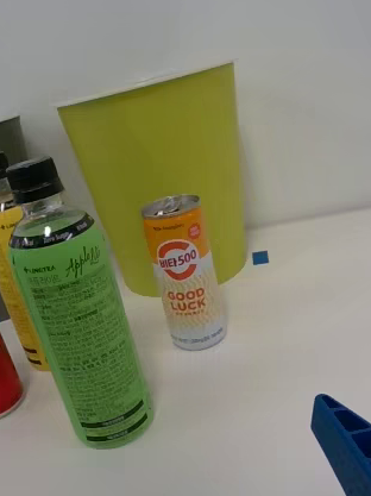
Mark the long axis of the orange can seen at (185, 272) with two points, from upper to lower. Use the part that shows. (167, 197) and (203, 348)
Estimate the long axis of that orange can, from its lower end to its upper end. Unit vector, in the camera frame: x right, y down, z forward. (-0.21, -0.90, -0.37)
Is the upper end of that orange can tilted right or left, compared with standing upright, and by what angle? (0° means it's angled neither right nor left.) left by 1°
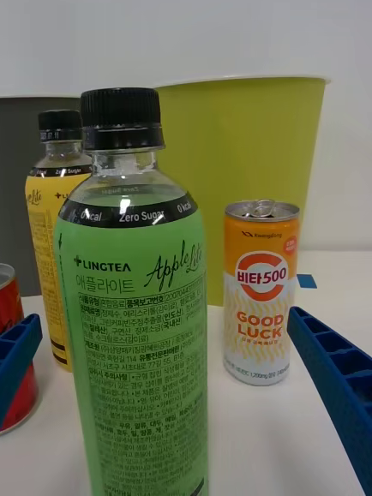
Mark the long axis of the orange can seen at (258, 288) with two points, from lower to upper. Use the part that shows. (255, 384) and (262, 199)
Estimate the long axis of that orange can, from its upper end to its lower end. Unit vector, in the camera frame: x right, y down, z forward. (0.03, 0.94, 0.35)
